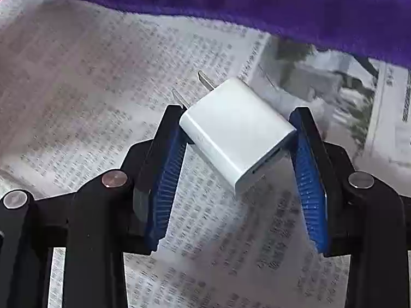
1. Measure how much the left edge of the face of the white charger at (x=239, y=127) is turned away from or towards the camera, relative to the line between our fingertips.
away from the camera by 3°
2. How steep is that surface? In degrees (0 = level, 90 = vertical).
2°
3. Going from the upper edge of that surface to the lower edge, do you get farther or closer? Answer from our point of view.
closer
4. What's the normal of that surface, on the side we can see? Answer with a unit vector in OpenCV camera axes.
x=-0.14, y=-0.31, z=-0.94
